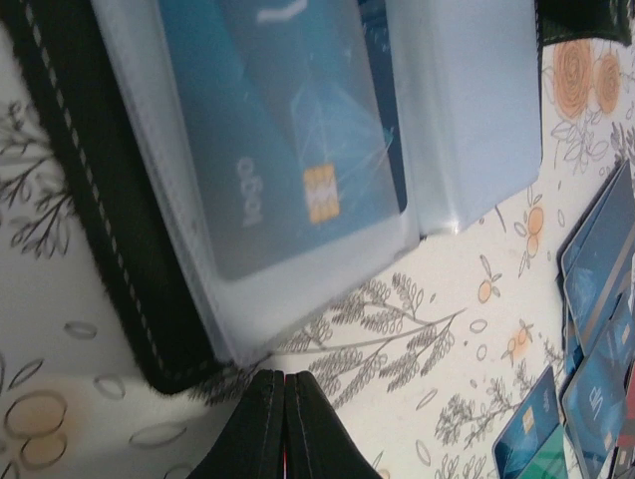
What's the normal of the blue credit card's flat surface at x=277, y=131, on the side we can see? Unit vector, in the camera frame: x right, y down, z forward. [0.65, 0.14, -0.74]
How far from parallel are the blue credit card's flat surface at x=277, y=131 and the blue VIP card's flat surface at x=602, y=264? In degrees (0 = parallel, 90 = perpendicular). 2 deg.
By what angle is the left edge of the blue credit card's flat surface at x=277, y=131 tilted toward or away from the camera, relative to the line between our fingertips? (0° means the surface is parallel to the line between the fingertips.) Toward the camera by 37 deg.
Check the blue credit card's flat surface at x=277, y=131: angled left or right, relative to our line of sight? Right.
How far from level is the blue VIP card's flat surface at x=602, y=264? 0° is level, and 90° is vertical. 0 deg.
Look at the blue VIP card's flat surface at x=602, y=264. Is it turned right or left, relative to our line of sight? Right.
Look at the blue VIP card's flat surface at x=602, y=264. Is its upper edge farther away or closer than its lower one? Closer.
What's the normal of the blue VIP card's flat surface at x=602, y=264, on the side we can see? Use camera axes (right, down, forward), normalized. [0.66, 0.11, -0.74]
